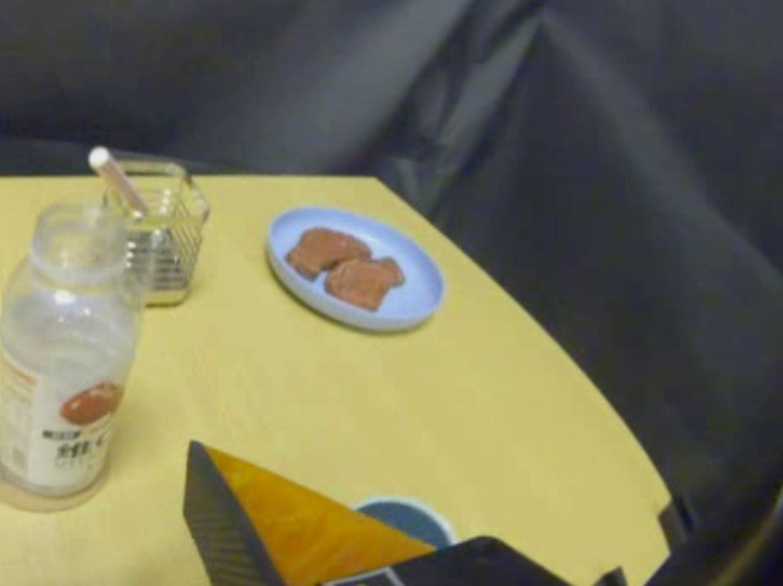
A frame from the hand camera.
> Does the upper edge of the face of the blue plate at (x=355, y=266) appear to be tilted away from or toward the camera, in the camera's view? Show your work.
Normal (right, down, forward): [0.41, -0.72, -0.56]
Result: away
